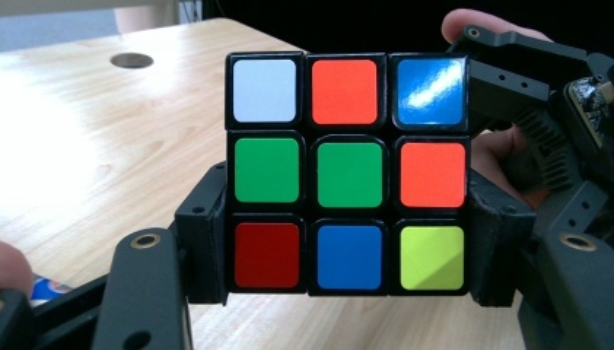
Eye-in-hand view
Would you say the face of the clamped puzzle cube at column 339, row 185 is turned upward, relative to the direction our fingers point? yes
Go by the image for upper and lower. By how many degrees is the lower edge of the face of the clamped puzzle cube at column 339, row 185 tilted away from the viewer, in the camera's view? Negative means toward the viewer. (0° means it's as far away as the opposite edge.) 2
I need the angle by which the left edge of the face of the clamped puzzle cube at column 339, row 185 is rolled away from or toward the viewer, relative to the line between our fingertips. away from the viewer by 3°
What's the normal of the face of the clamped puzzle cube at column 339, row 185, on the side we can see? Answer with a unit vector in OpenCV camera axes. [-0.04, 0.01, -1.00]
